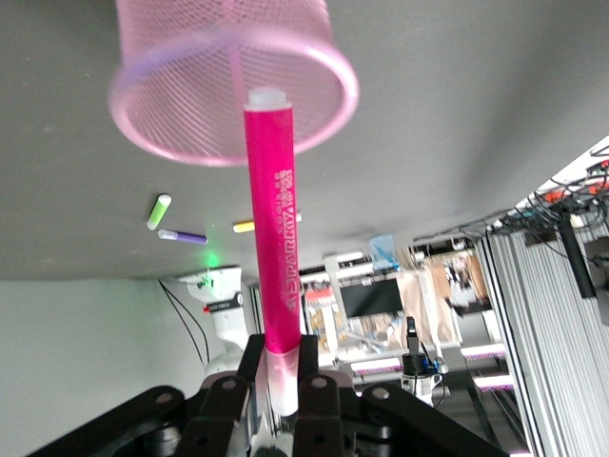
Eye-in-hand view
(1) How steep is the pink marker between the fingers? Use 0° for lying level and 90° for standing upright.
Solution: 52°
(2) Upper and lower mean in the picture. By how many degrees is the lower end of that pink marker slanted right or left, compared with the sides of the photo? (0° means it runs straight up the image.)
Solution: Right by 4°
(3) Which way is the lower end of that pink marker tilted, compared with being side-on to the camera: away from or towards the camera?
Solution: Away
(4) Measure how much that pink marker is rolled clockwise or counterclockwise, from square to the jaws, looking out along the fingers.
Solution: 0°
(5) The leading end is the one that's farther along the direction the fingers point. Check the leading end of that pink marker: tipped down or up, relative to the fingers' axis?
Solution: Down
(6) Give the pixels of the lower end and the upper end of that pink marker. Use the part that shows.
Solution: (287, 414) and (266, 88)
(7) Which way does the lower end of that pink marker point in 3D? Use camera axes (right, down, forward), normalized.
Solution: x=0.02, y=0.90, z=0.43
